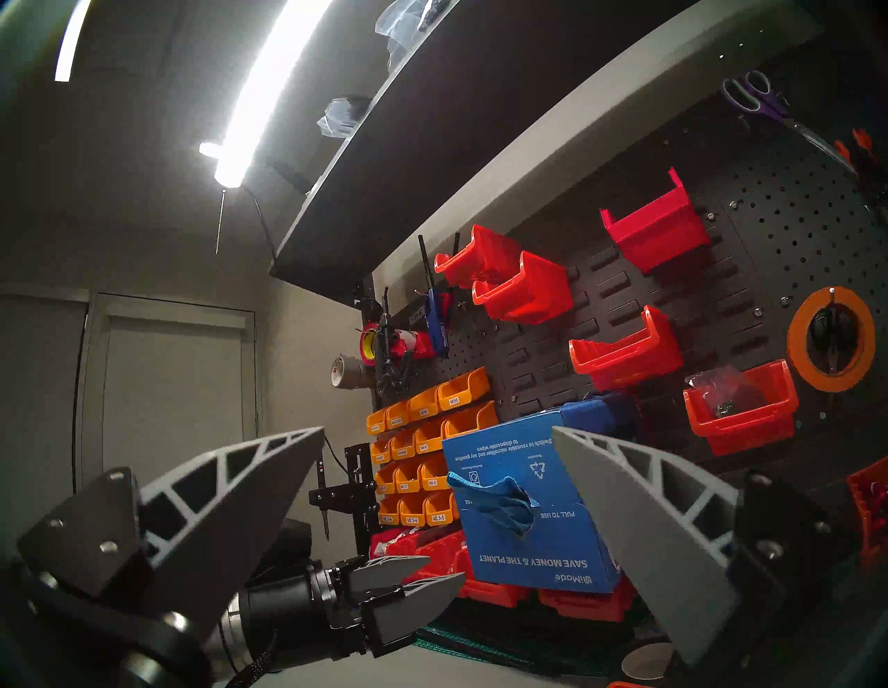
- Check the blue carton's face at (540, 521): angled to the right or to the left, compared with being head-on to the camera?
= Left.
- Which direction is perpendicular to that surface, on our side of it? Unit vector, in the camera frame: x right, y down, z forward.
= x=-0.72, y=-0.01, z=-0.69
